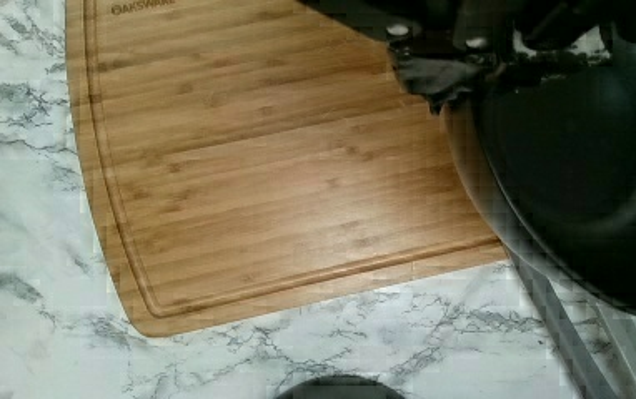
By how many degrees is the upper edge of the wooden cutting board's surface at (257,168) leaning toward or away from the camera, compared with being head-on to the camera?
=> 5° away from the camera
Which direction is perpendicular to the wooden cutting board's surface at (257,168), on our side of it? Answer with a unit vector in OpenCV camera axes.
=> x=-0.03, y=-0.03, z=-1.00
